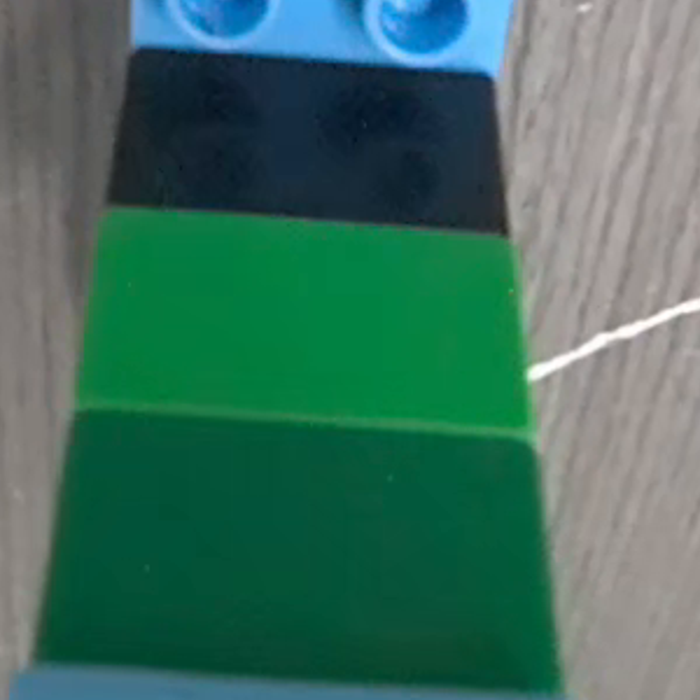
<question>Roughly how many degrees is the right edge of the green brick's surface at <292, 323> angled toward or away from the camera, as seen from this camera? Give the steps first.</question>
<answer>Normal (right, down, forward): [0.10, -0.62, -0.78]
Result: Away by 5 degrees.</answer>
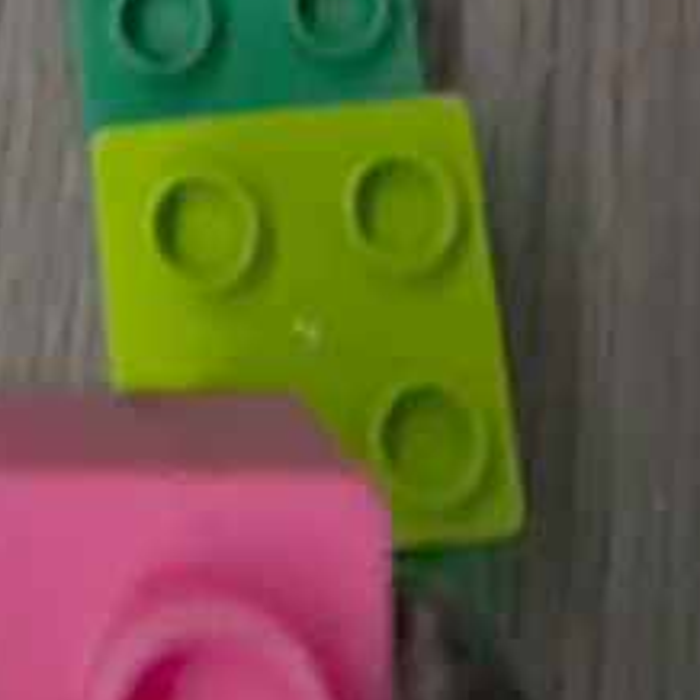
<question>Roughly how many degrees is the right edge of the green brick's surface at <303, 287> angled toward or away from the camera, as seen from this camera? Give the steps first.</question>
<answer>Normal (right, down, forward): [0.14, 0.06, -0.99]
Result: Away by 7 degrees.</answer>
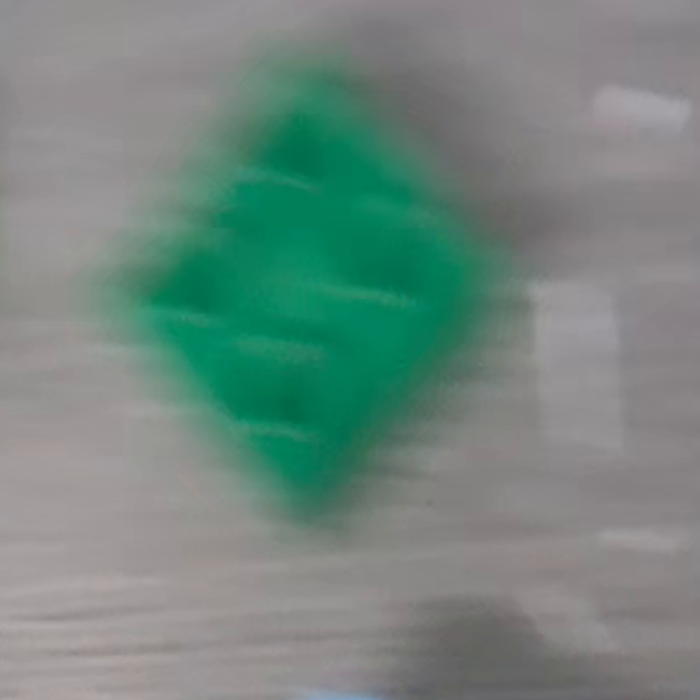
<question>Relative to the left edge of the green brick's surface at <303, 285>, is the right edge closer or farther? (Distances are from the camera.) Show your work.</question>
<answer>Normal (right, down, forward): [-0.25, -0.30, -0.92]
Result: Closer.</answer>
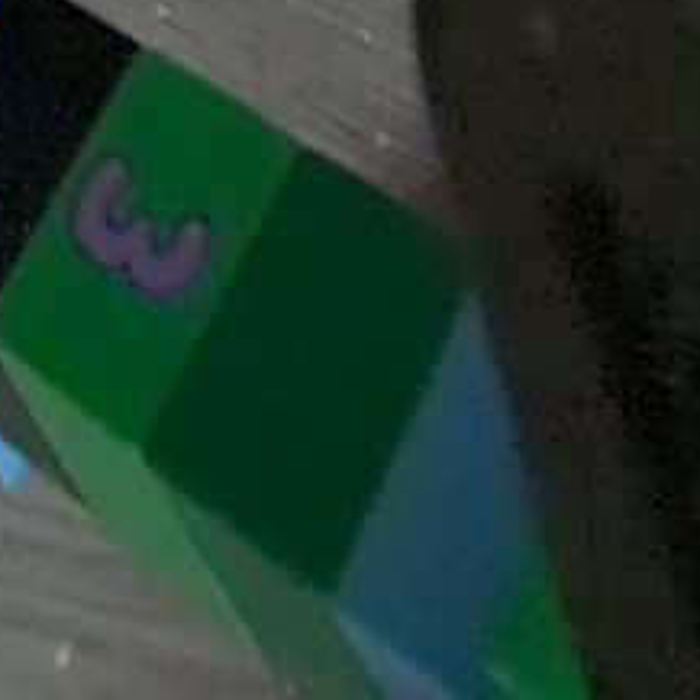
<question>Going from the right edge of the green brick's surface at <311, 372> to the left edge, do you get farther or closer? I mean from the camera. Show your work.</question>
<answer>Normal (right, down, forward): [-0.27, -0.41, -0.87]
Result: Farther.</answer>
